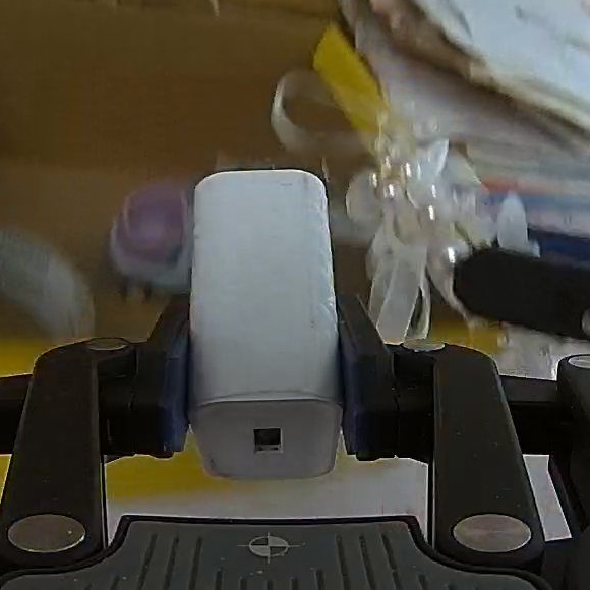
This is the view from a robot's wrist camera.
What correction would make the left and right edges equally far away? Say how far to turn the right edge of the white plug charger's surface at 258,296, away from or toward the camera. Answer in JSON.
{"turn": "away", "degrees": 4}
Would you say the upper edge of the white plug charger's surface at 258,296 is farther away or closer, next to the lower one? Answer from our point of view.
Farther away
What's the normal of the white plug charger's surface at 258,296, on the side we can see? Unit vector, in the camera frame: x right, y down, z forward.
(-0.02, -0.50, -0.87)
